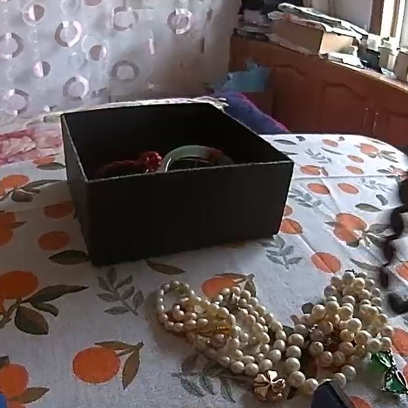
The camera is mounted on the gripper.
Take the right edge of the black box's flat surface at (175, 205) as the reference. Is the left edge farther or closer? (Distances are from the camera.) Closer.
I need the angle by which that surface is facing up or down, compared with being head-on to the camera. 32° down.
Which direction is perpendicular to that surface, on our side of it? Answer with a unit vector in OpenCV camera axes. x=0.37, y=0.50, z=-0.78
